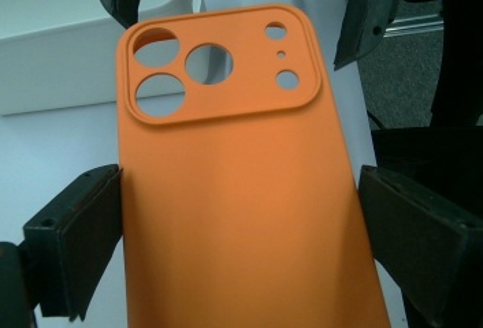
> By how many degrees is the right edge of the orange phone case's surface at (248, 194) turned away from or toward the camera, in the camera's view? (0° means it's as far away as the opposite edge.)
Away from the camera by 6°
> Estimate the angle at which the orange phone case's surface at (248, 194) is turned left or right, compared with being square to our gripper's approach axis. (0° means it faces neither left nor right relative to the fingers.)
Left by 2°
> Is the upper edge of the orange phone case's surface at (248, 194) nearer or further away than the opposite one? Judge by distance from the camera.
Further away
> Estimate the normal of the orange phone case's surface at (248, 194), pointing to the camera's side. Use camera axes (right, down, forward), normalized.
x=0.08, y=-0.25, z=-0.96
